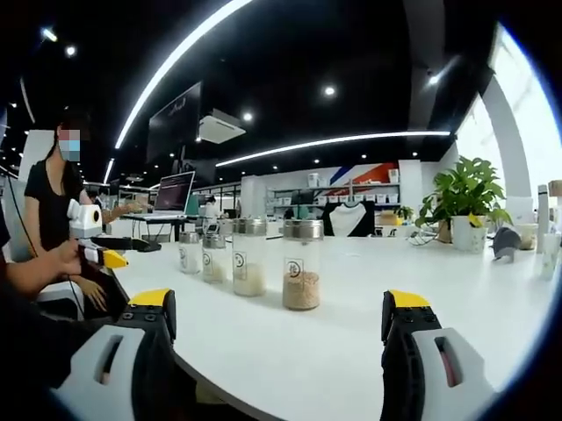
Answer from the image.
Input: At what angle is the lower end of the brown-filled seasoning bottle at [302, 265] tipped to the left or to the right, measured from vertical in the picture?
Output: 1 deg left
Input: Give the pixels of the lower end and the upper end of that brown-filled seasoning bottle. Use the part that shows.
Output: [301, 310] and [302, 219]
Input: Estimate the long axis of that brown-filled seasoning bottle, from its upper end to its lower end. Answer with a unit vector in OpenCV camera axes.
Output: x=0.01, y=1.00, z=-0.03
